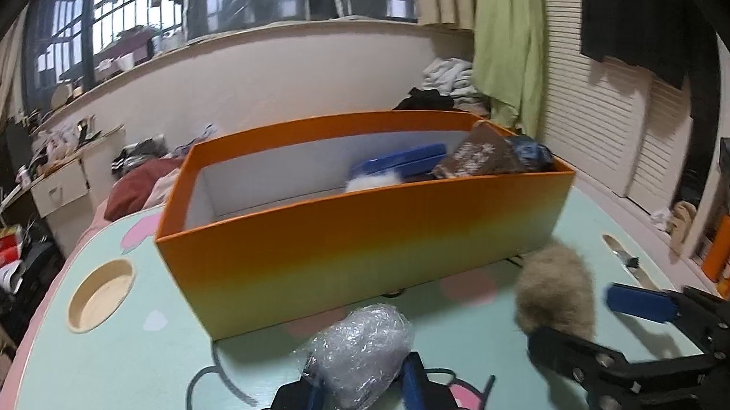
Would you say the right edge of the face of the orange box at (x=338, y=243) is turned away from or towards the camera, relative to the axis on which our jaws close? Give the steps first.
Normal (right, down, forward): (0.35, 0.51, -0.79)
Line between the fingertips: (1.00, 0.01, 0.02)
Result: away from the camera
